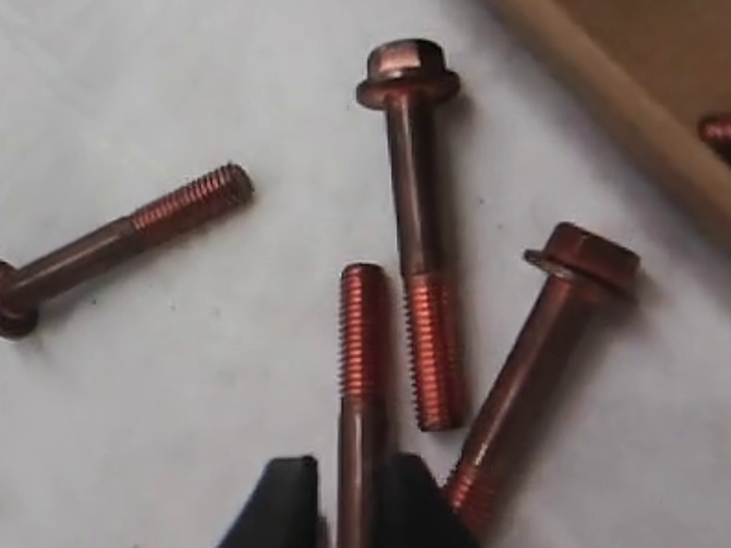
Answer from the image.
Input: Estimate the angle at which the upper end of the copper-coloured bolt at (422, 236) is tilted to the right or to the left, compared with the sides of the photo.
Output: to the left by 6°
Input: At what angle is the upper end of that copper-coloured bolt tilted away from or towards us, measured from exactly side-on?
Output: away from us by 8°
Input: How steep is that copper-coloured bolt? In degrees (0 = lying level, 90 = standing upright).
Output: 5°
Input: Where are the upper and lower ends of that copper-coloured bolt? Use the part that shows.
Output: (401, 40) and (443, 430)
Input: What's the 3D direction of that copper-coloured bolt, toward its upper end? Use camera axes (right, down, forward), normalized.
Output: x=-0.10, y=-0.99, z=0.10
